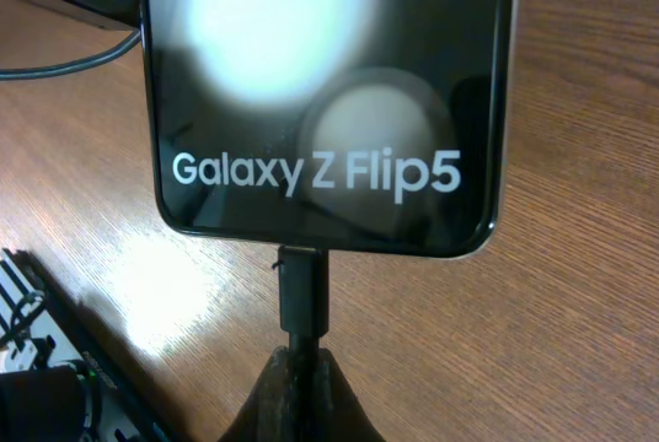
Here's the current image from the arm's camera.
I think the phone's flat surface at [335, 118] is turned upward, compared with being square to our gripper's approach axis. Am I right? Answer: yes
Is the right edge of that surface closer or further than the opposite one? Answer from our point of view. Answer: closer
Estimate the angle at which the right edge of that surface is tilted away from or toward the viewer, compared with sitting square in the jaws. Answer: 17 degrees toward the viewer
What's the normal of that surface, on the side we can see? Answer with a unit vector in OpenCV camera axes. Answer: [-0.24, 0.20, -0.95]
